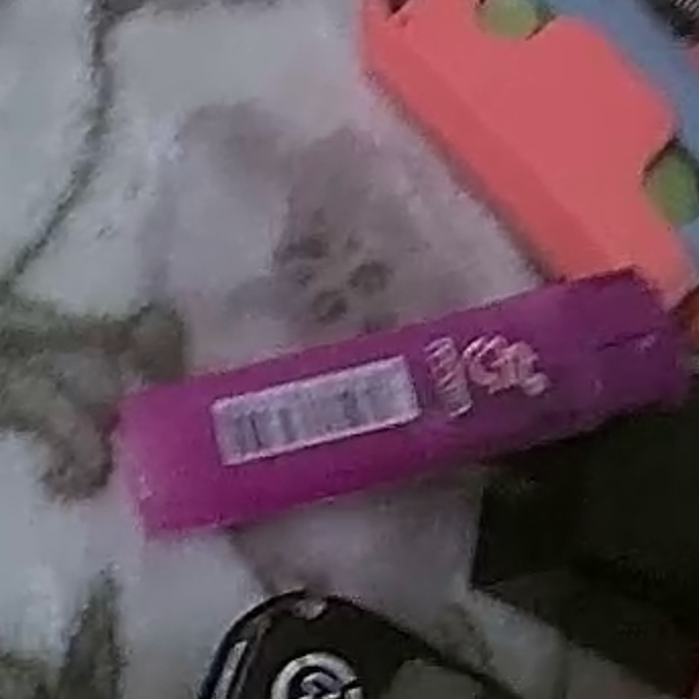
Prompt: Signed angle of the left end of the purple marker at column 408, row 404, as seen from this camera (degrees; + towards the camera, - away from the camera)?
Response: 16

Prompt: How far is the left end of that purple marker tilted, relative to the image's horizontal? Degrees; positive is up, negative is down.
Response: -16

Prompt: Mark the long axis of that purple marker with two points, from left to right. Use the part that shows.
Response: column 128, row 481 and column 680, row 321

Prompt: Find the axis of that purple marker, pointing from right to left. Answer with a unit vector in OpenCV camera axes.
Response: [-0.94, 0.25, -0.23]

